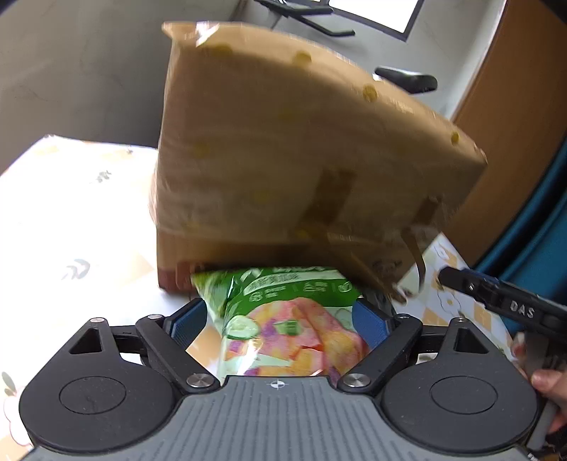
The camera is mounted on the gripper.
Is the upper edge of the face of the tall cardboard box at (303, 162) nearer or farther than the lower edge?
Nearer.

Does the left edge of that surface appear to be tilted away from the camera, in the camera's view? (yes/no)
No.

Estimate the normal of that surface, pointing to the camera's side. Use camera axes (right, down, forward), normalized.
(0.18, 0.71, -0.68)

